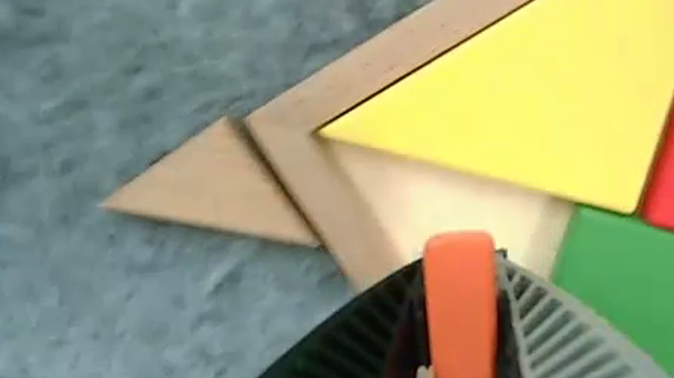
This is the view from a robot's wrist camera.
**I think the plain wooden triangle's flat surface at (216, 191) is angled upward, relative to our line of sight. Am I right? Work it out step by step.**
Normal (right, down, forward): (-0.20, 0.26, -0.94)
Result: No.

